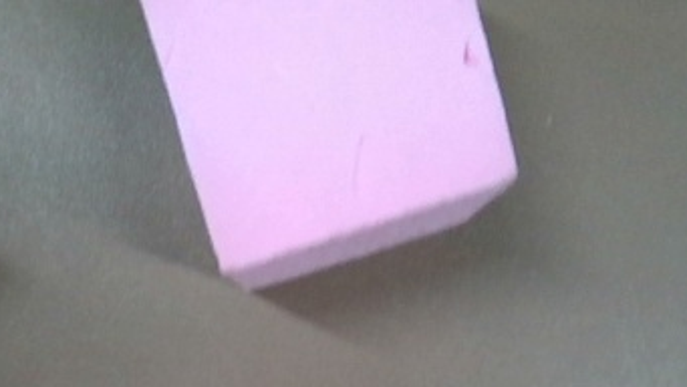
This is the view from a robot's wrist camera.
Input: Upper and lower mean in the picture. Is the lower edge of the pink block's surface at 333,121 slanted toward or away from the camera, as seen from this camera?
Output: Toward the camera.
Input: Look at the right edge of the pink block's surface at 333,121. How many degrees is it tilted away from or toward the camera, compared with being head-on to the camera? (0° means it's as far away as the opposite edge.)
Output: Away from the camera by 2 degrees.
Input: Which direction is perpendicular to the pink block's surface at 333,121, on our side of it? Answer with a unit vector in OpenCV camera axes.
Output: [0.04, -0.15, -0.99]
